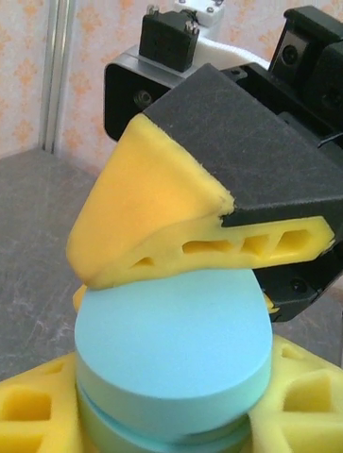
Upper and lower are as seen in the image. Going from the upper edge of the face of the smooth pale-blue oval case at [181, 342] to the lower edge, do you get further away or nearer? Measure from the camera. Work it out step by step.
Normal (right, down, forward): x=0.02, y=-0.89, z=-0.46
Result: nearer

